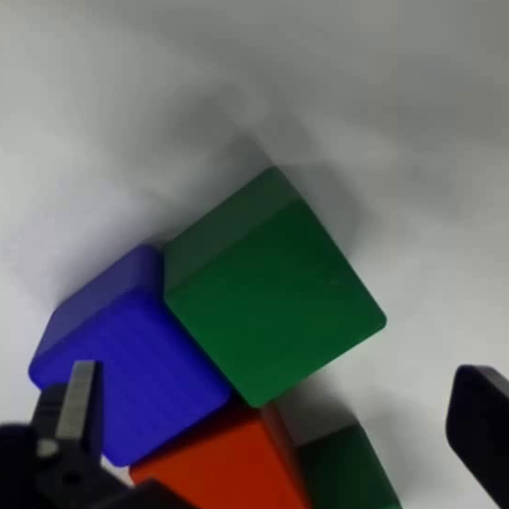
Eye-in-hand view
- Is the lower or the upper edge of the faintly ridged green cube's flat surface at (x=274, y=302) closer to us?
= the upper edge
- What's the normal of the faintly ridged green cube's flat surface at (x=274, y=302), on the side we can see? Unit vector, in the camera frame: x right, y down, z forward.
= x=0.13, y=0.31, z=-0.94
